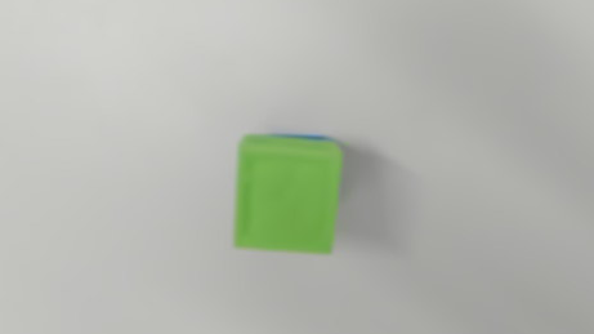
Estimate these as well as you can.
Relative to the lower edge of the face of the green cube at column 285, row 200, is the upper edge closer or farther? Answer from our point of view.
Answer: Closer.
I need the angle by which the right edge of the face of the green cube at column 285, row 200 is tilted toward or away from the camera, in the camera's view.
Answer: 1° away.
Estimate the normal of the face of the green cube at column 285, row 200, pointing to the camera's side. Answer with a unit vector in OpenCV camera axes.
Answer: (0.03, 0.09, -1.00)
